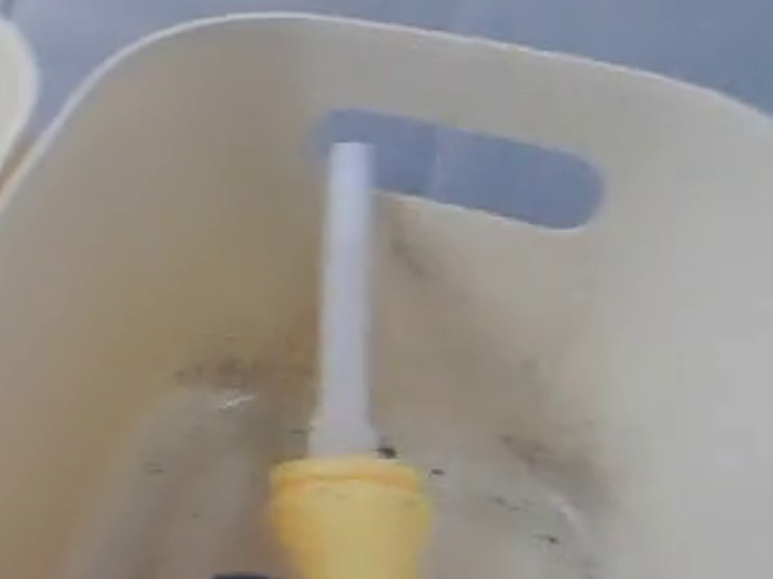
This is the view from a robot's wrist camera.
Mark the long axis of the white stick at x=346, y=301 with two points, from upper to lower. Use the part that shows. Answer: x=352, y=143 and x=340, y=456
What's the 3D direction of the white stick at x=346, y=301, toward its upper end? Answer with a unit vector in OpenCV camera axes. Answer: [0.01, -0.89, 0.46]
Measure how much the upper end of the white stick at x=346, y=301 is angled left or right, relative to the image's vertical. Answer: 2 degrees right
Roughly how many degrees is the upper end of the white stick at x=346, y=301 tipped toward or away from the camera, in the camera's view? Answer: 27 degrees away from the camera
